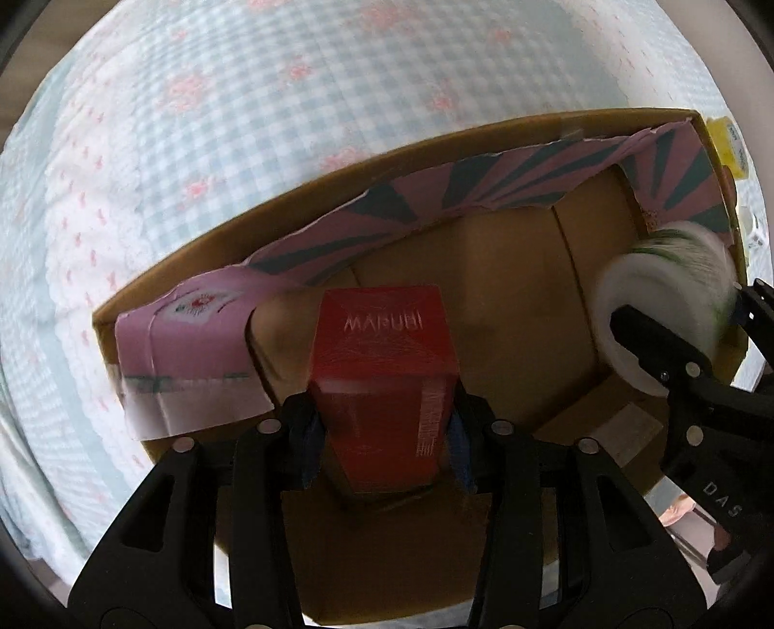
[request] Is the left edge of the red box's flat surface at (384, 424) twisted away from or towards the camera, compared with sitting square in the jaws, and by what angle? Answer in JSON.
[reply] {"direction": "none", "degrees": 0}
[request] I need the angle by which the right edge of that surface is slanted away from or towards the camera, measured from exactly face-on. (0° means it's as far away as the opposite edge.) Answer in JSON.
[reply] {"direction": "none", "degrees": 0}
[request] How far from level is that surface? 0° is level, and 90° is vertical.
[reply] 33°.
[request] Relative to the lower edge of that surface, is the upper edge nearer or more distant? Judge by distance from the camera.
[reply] Nearer.
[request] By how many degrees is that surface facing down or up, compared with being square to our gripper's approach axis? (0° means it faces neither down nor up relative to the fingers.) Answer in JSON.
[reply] {"direction": "down", "degrees": 20}
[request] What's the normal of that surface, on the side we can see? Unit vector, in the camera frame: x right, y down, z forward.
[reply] x=0.01, y=0.62, z=-0.78
